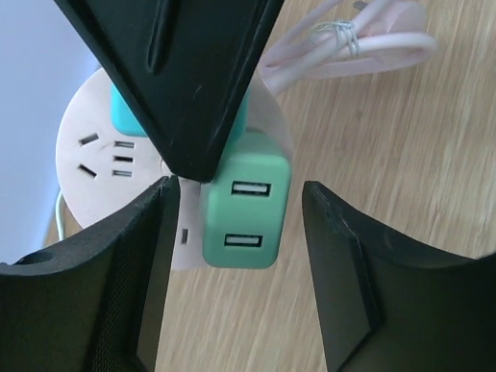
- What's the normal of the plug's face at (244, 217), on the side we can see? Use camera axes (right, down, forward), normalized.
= x=0.04, y=0.32, z=-0.95
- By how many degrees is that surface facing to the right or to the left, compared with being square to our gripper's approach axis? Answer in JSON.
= {"direction": "right", "degrees": 2}
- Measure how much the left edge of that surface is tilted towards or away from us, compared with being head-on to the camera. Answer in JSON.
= {"direction": "towards", "degrees": 2}
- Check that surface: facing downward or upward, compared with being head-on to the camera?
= down
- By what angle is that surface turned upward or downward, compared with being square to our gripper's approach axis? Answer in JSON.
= {"direction": "up", "degrees": 38}
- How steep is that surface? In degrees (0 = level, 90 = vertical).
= 47°
